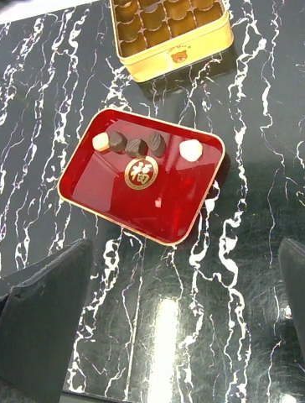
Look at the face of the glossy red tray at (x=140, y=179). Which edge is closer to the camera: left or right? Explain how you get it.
Normal (right, down, forward): (-0.40, -0.31, -0.86)
Result: right

